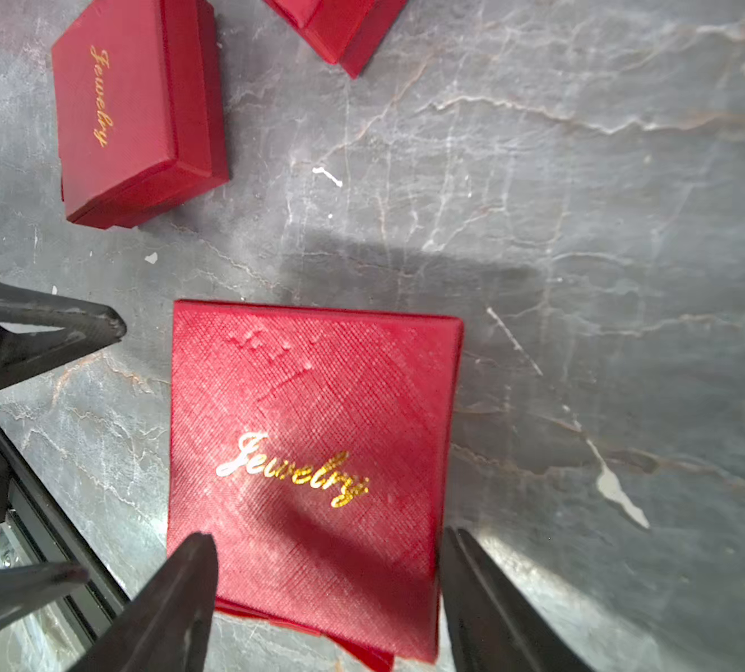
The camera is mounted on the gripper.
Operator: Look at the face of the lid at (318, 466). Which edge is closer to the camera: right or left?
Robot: Right.
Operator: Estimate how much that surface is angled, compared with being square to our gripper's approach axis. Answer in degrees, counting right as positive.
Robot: -19
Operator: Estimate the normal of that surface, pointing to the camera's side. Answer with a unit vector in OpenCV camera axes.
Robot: x=-0.19, y=0.03, z=-0.98
